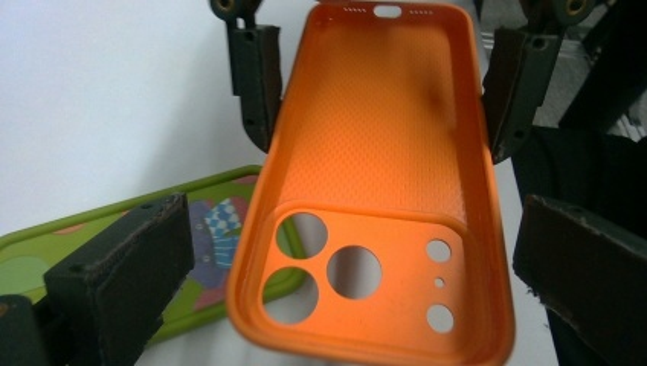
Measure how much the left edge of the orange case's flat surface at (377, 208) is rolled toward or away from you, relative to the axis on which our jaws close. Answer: away by 1°
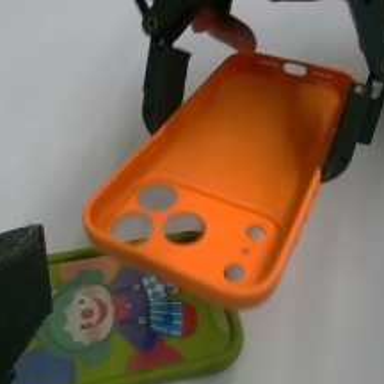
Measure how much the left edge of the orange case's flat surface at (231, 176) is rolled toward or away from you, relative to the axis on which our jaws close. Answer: toward by 1°
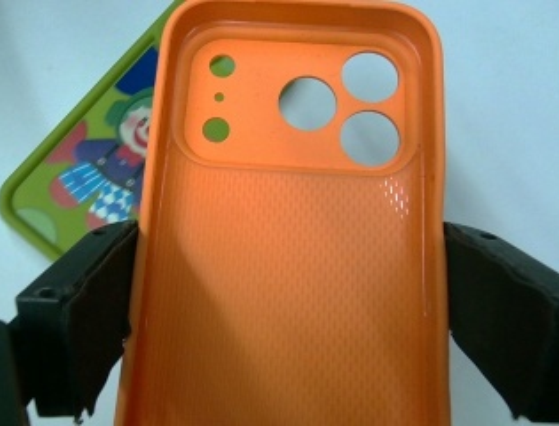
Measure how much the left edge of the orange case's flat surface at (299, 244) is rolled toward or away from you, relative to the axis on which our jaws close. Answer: away by 2°
